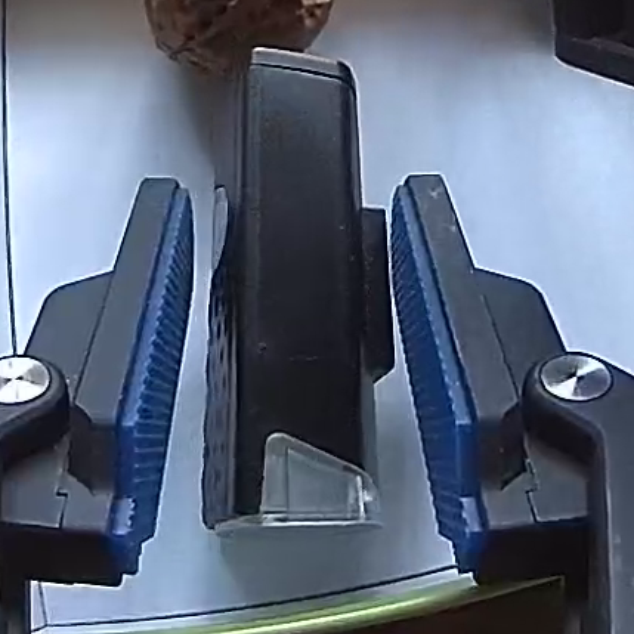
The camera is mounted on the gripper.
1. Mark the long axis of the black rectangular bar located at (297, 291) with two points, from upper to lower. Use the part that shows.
(300, 50) and (294, 531)
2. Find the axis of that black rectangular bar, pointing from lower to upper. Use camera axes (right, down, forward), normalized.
x=0.00, y=-0.95, z=0.30
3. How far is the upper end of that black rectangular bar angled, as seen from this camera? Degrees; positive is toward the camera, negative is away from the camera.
-21
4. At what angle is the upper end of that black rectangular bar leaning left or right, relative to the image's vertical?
1 deg right.
